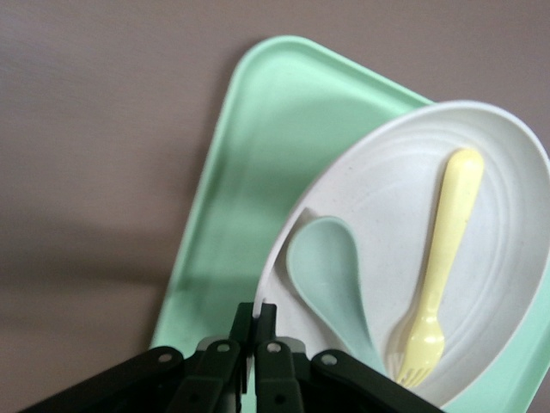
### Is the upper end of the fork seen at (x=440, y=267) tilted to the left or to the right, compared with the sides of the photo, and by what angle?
To the right by 13 degrees

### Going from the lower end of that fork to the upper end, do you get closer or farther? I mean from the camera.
Closer

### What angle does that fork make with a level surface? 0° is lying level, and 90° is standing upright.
1 degree

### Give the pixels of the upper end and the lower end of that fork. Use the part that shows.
(x=466, y=148) and (x=413, y=390)

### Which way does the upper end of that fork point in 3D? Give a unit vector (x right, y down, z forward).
[0.08, -0.97, -0.24]

